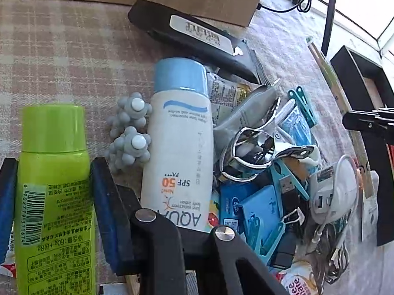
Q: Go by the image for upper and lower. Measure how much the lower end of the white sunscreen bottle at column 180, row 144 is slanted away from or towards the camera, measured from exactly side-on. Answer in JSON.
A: {"direction": "towards", "degrees": 21}
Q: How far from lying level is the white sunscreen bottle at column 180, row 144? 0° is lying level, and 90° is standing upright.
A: 6 deg.
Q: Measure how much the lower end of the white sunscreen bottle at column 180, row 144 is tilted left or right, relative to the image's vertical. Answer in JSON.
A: {"direction": "left", "degrees": 3}
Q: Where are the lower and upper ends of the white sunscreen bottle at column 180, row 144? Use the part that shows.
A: column 171, row 231 and column 180, row 57
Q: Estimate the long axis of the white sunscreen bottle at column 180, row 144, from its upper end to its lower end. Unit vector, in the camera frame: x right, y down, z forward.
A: [-0.01, 0.95, -0.32]
